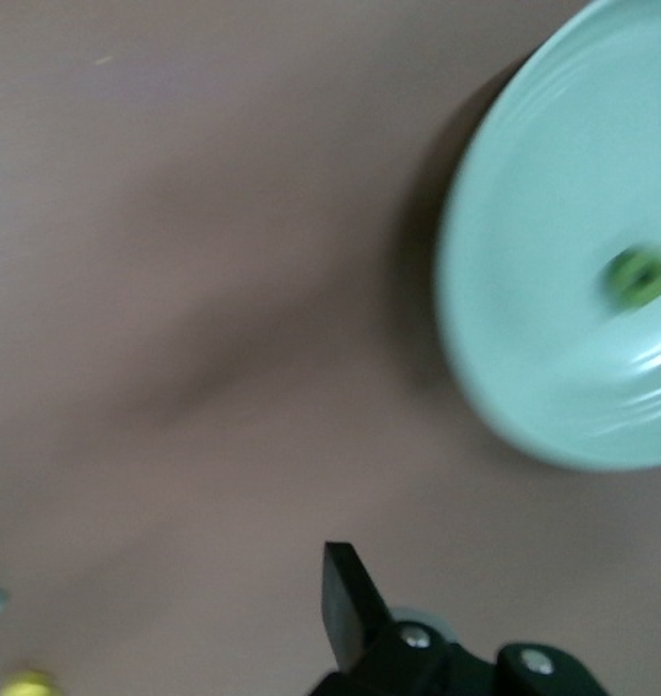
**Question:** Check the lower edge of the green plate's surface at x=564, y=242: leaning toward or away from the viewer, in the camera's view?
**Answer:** Away.

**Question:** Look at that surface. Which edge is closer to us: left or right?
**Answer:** Left.

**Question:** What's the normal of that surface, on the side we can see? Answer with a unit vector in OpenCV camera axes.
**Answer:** [0.33, 0.28, -0.90]

